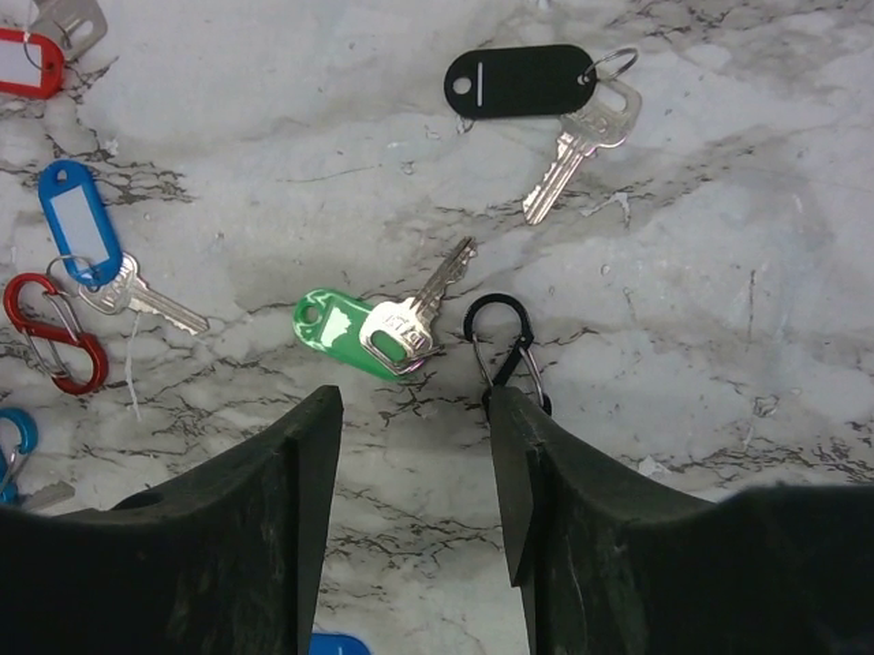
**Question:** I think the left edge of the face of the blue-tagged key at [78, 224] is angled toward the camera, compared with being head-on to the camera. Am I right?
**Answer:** nope

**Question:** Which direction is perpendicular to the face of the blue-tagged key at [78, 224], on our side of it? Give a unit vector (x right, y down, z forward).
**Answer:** x=-0.12, y=0.06, z=-0.99

